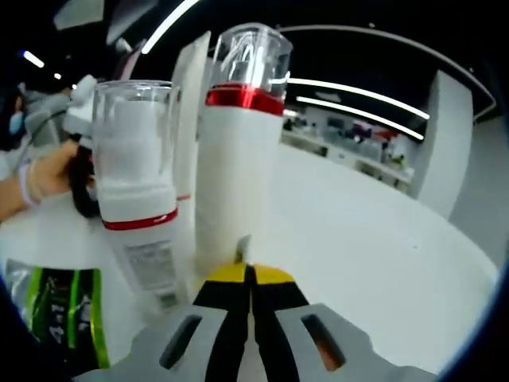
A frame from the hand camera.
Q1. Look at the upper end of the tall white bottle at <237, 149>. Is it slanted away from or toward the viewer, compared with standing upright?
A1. away from the viewer

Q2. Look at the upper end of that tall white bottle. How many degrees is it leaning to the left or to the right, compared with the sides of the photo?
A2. 10° to the right

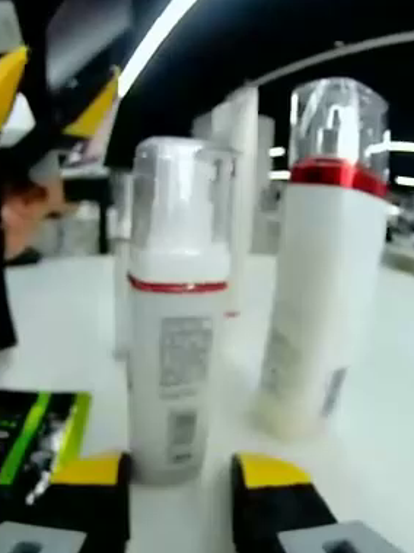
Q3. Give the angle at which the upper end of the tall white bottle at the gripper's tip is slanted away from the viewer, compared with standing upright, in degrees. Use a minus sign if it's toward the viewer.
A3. 4

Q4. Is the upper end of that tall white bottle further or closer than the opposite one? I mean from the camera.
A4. closer

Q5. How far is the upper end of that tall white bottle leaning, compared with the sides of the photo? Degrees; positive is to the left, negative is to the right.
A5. -3

